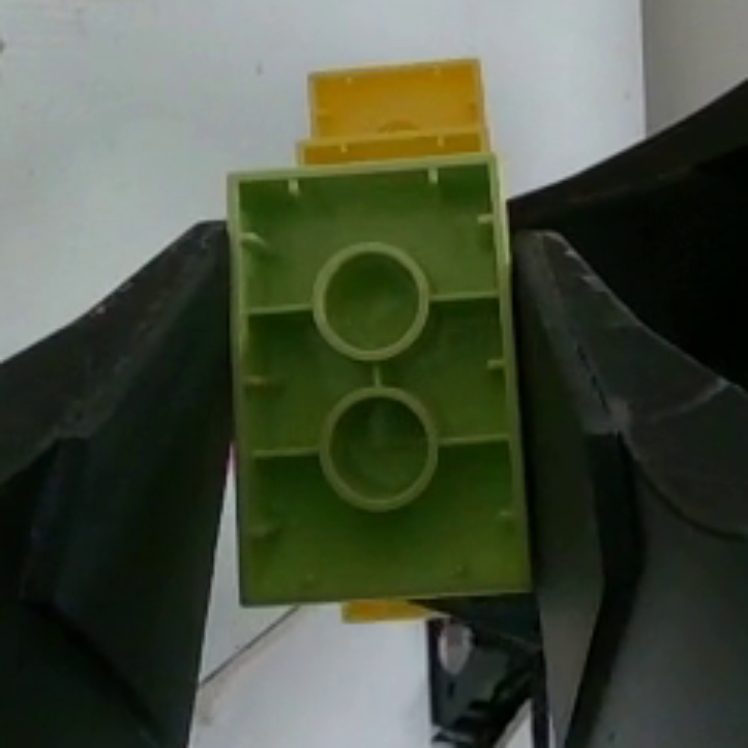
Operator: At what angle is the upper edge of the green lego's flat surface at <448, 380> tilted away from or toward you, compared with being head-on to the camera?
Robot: away from me by 7°
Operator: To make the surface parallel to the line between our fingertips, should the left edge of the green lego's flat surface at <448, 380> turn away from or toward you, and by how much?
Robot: 0°
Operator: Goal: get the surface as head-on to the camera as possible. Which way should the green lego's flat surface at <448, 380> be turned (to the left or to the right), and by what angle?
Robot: 0°
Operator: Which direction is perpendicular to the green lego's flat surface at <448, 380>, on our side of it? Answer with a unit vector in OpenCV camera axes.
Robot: [-0.06, -0.13, -0.99]
